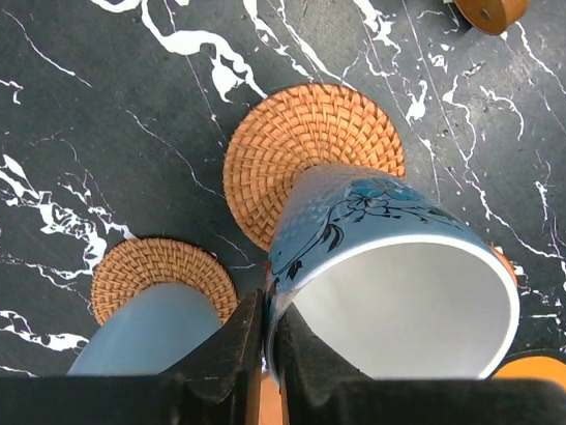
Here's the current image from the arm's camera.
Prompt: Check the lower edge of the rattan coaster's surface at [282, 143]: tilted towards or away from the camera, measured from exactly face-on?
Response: away

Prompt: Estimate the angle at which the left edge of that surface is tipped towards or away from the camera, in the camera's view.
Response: 1 degree towards

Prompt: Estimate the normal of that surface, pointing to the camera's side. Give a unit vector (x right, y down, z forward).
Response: (0.02, 0.31, -0.95)

